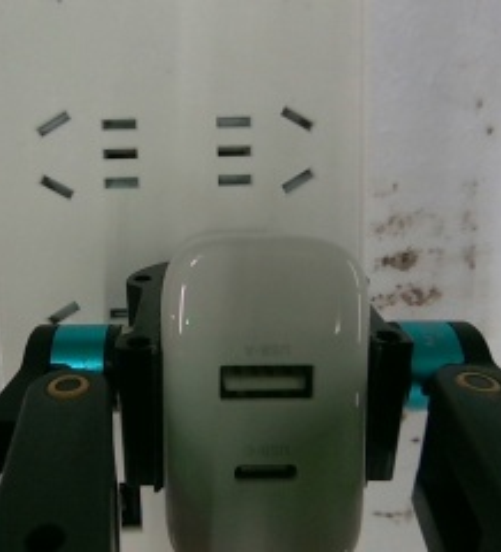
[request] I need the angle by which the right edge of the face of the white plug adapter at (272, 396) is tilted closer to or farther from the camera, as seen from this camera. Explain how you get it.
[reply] Normal (right, down, forward): [0.11, 0.08, -0.99]
Result: Farther by 9°
